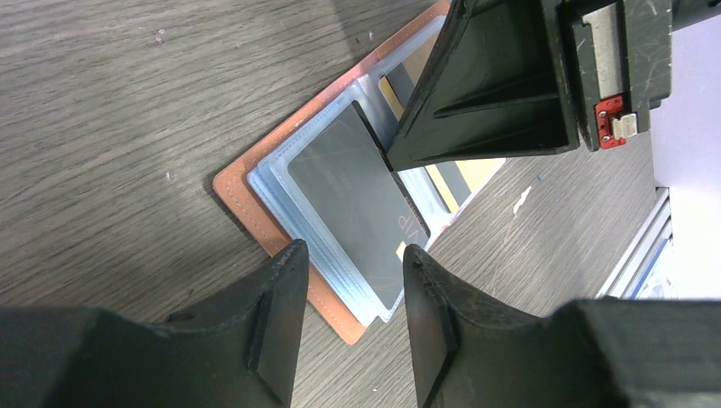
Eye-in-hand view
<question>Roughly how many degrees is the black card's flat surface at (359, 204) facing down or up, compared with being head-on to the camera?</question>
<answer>down by 5°</answer>
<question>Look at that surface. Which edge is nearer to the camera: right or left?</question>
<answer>left</answer>
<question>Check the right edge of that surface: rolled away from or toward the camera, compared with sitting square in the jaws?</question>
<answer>away</answer>
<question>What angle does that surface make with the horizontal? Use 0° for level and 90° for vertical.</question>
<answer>2°</answer>
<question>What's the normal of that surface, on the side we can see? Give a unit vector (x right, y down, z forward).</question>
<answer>(0.57, 0.08, -0.82)</answer>
